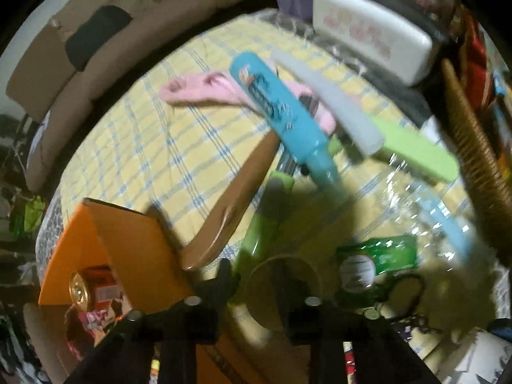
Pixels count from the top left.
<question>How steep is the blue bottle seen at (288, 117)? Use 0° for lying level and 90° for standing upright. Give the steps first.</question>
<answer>Ends: lower (332, 184); upper (236, 56)
Axis, upper to lower (right, down, forward): (0.49, 0.85, -0.17)
Up: (-0.20, -0.25, -0.95)
Result: 9°</answer>
